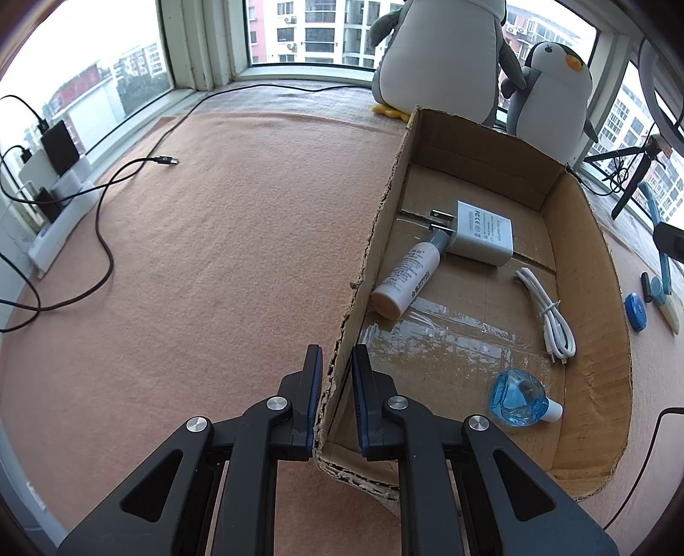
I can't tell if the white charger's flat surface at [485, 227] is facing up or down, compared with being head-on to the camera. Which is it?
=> up
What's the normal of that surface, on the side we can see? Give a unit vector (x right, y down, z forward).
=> [0.02, -0.37, -0.93]
